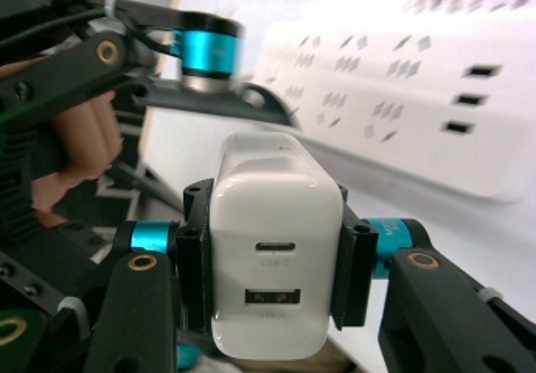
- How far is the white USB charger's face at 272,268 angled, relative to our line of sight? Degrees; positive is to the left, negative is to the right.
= -7
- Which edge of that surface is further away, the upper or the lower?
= The lower edge.
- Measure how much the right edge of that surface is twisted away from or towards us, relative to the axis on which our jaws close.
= Towards us by 1°.
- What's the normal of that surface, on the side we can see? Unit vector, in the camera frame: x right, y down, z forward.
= x=0.10, y=0.28, z=-0.95
